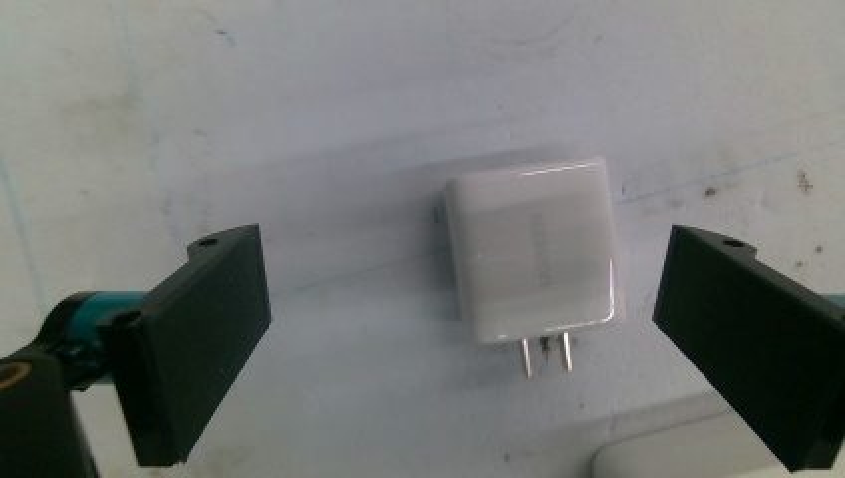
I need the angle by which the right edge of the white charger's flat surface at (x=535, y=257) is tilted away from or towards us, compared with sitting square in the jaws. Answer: 0°.
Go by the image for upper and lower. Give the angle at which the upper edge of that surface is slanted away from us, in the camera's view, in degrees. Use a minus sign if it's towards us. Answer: -5
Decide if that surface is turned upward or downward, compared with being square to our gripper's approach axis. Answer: Up.
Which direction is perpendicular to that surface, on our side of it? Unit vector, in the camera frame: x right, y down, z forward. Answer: (0.01, 0.05, -1.00)
